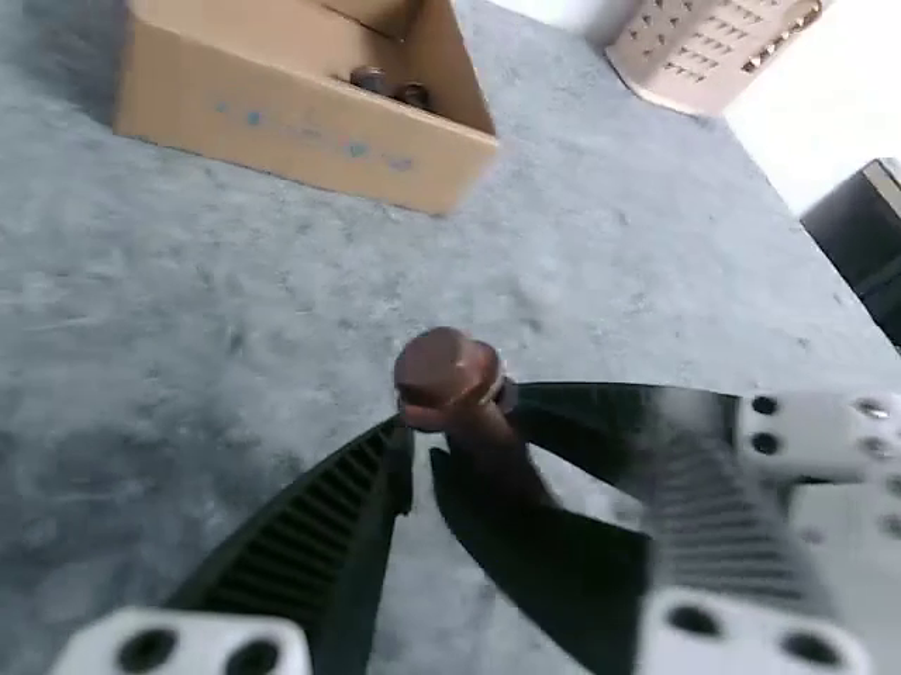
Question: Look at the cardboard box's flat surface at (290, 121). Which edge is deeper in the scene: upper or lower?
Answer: The lower edge.

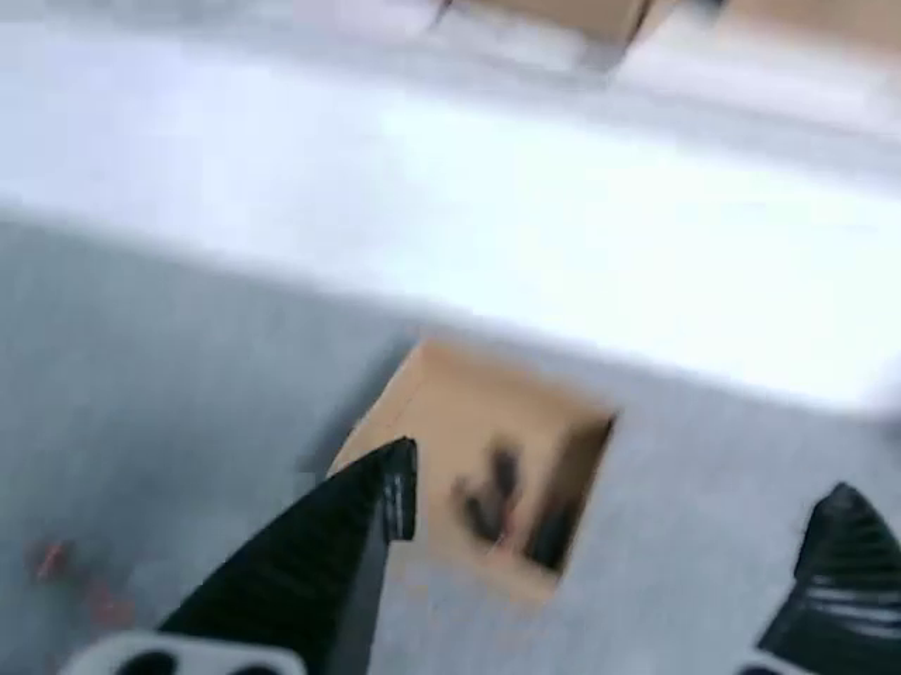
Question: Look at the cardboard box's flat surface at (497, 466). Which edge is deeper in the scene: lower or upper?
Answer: The upper edge.

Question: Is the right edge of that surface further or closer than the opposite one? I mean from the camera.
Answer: Further.

